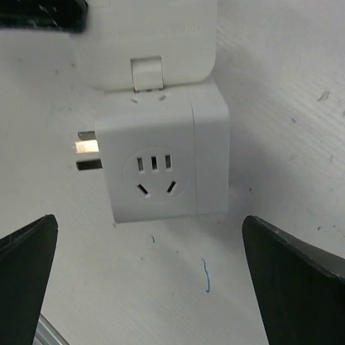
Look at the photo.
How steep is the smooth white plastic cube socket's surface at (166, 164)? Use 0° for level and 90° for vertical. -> 32°
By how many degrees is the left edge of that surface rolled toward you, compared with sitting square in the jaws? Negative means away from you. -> 0
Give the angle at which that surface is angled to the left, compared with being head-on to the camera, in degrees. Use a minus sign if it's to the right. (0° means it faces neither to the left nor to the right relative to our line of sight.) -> -3
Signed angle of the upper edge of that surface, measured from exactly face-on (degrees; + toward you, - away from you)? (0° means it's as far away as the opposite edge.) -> 28
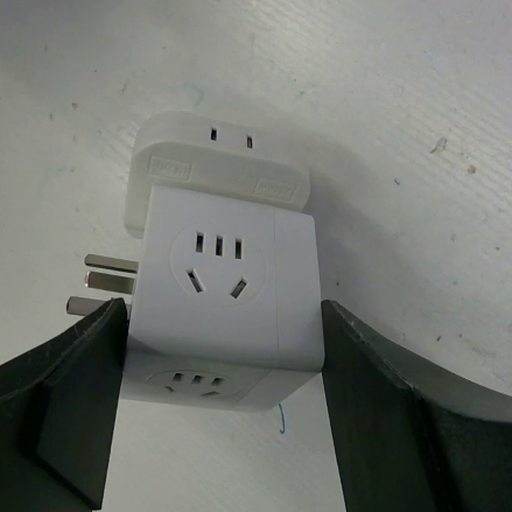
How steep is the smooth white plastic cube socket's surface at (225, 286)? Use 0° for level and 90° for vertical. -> 51°
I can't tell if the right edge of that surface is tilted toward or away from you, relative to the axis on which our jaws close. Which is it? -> Away from me
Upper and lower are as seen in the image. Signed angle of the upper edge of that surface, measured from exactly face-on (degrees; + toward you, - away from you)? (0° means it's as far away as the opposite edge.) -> -26
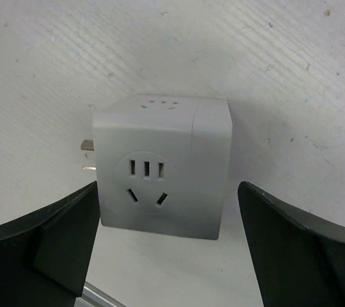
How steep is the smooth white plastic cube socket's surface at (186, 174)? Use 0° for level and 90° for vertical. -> 0°
